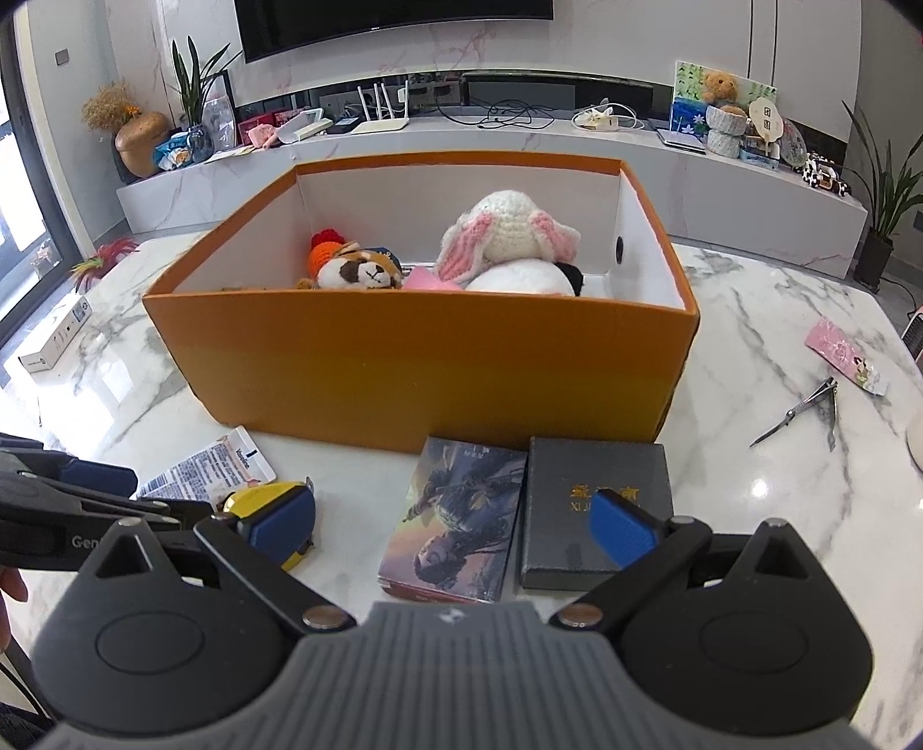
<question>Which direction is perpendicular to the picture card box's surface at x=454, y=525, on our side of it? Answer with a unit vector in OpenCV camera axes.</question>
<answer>x=-0.07, y=-0.71, z=-0.70</answer>
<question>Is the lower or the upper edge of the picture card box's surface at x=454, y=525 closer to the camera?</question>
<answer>lower</answer>
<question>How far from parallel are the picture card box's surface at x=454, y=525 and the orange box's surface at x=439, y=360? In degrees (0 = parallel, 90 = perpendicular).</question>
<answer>89 degrees</answer>
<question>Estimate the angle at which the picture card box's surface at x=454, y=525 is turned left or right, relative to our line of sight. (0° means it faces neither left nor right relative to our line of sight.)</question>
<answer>5 degrees left</answer>
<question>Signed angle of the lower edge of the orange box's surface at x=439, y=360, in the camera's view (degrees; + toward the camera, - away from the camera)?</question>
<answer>-43</answer>
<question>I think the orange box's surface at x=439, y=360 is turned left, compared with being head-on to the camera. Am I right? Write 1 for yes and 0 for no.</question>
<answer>1</answer>
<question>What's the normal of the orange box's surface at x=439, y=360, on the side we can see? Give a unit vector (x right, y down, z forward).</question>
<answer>x=-0.17, y=0.69, z=-0.70</answer>
